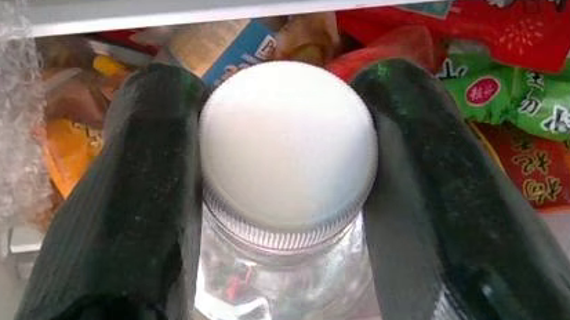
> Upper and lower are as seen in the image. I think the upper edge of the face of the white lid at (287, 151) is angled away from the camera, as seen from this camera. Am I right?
Yes
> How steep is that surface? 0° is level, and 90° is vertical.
29 deg
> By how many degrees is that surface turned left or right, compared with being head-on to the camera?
4 deg right
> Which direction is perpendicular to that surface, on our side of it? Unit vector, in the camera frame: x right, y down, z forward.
(0.06, -0.26, -0.96)
